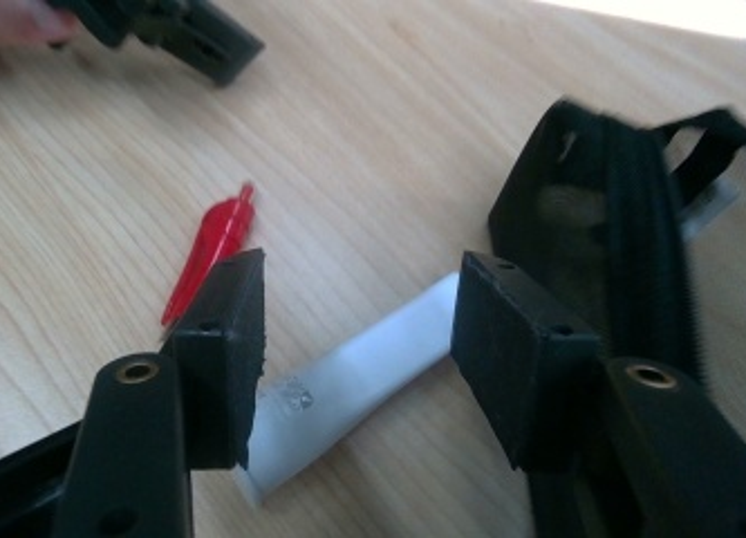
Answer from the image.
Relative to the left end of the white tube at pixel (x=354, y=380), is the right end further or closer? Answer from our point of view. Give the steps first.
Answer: Ends: right (x=473, y=289); left (x=230, y=475)
Axis, left to right (right, down, forward): (0.72, -0.47, 0.51)
Result: Further.
